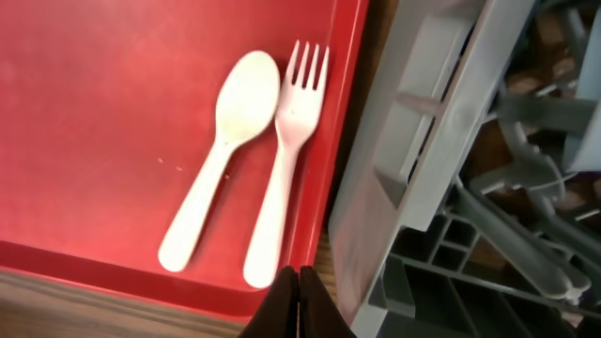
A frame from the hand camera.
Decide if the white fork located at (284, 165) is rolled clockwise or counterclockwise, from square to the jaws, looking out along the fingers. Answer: CW
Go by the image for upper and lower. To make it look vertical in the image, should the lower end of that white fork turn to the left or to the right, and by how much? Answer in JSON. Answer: {"turn": "right", "degrees": 15}
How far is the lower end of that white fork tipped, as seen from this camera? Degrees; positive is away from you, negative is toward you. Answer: 20
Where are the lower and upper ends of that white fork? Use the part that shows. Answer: (253, 286) and (316, 45)
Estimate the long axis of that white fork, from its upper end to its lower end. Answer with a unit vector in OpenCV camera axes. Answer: [-0.26, 0.92, 0.29]
